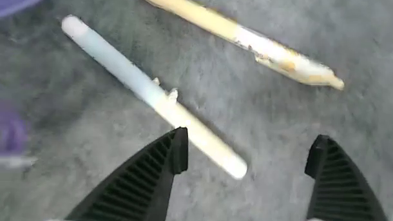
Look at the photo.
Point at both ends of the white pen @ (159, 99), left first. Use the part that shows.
(63, 18) and (246, 173)
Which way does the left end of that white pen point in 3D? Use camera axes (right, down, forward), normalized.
(-0.75, -0.65, -0.10)
